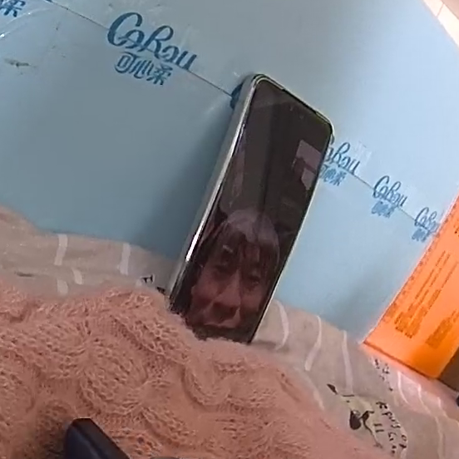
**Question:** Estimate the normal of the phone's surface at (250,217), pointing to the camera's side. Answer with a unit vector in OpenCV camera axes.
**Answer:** (0.62, 0.23, -0.75)

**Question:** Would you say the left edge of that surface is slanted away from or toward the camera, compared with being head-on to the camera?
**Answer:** toward

